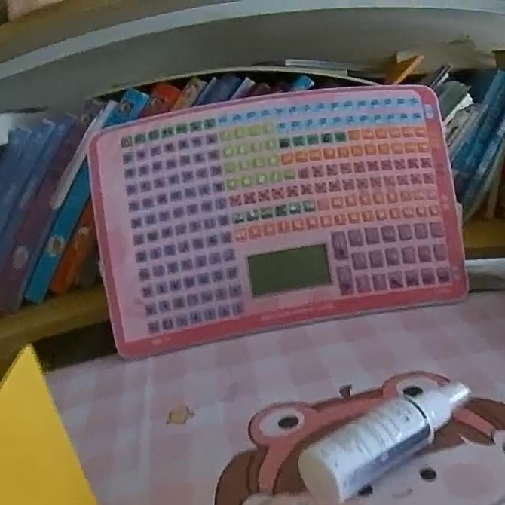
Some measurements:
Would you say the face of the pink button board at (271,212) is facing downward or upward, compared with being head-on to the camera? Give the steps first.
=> Normal (right, down, forward): x=0.01, y=-0.14, z=-0.99
Result: up
